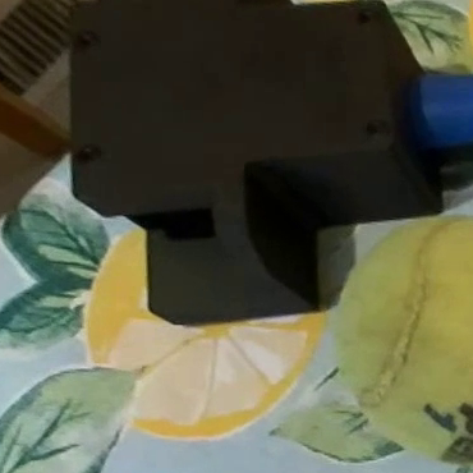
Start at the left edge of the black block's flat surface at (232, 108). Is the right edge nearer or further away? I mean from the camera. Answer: nearer
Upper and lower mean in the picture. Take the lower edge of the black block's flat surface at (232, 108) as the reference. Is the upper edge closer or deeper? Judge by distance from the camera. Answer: deeper
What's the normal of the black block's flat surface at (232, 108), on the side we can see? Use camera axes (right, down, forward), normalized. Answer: (-0.45, -0.35, -0.83)
